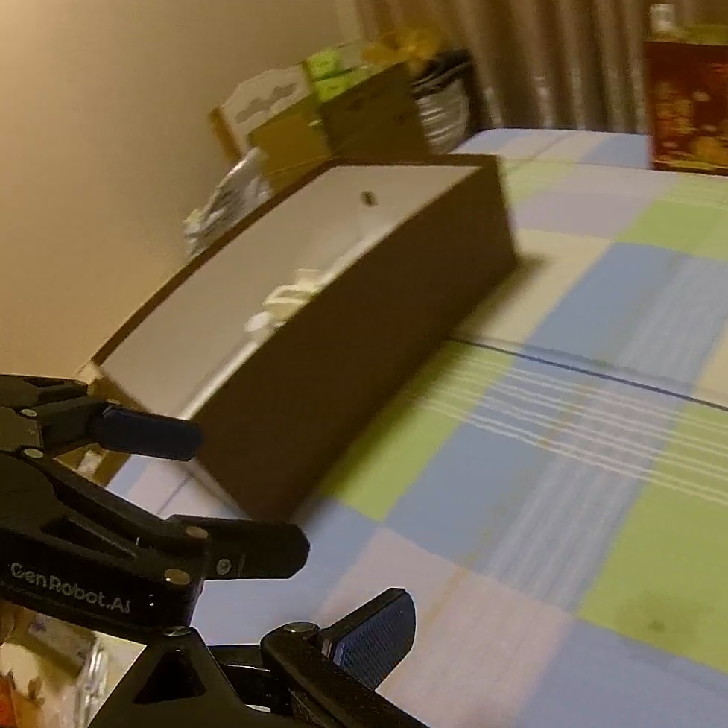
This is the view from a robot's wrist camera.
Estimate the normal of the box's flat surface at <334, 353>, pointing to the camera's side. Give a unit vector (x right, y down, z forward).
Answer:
[0.66, 0.25, -0.71]
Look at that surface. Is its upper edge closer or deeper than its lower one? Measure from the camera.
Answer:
Closer
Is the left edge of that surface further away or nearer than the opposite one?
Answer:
Nearer
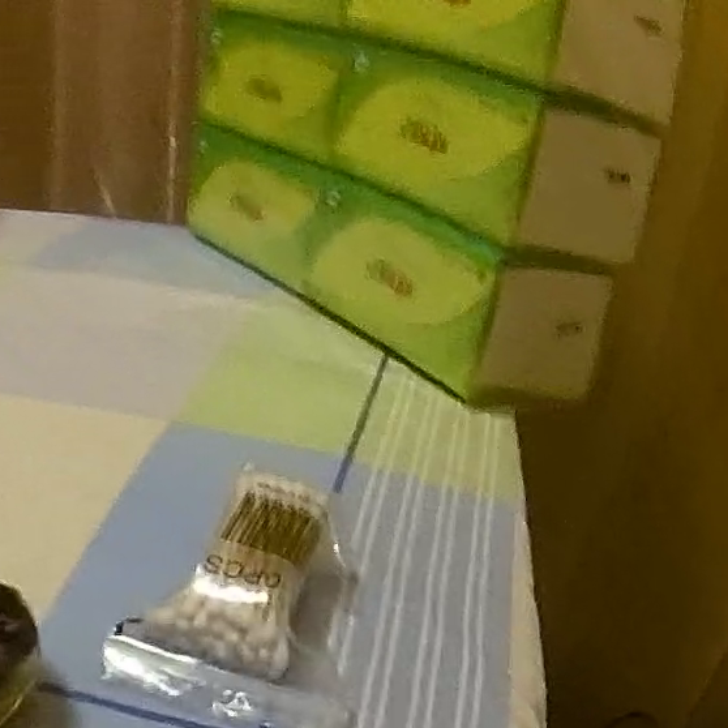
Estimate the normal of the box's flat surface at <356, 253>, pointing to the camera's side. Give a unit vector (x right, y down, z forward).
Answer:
[-0.75, 0.03, -0.66]
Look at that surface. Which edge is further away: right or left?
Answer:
The left edge
